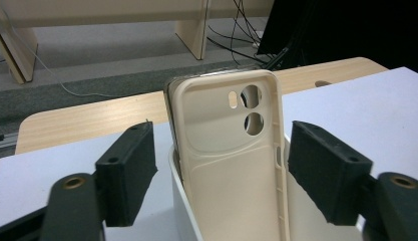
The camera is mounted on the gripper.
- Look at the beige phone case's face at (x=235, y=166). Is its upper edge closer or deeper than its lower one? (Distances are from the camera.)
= closer
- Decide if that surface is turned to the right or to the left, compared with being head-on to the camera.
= to the right
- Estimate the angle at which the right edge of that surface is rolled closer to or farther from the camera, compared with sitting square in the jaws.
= farther from the camera by 21 degrees
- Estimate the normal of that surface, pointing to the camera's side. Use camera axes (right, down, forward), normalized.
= [0.37, 0.10, -0.92]
